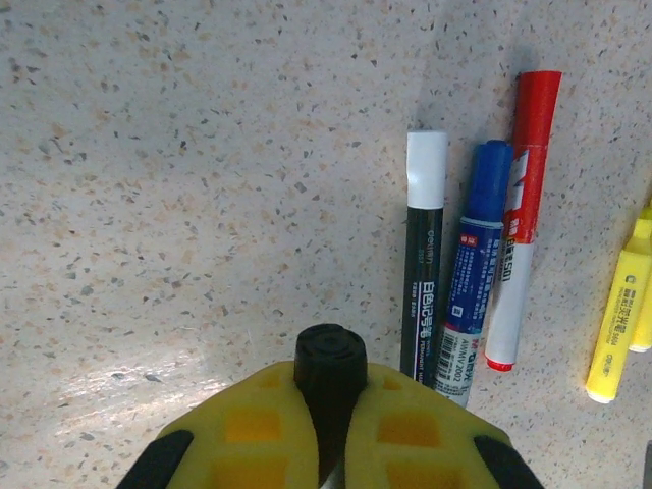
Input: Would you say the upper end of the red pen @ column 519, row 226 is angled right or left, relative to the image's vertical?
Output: right
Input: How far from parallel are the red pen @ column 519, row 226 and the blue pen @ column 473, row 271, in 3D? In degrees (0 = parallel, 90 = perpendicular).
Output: 8 deg
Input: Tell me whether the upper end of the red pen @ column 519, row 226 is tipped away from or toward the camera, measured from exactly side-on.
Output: toward the camera
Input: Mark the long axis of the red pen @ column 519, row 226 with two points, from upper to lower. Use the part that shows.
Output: column 543, row 71 and column 496, row 370
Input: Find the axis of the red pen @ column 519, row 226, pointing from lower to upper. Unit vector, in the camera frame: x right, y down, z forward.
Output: x=0.02, y=-0.96, z=-0.27
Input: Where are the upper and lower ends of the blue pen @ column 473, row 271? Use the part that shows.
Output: column 498, row 140 and column 447, row 402
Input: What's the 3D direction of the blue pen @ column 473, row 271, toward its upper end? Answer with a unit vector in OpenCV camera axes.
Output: x=0.12, y=-0.98, z=-0.17
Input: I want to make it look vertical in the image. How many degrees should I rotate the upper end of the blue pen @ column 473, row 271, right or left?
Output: turn it 11 deg left
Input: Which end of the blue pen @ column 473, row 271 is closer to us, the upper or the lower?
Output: the upper end
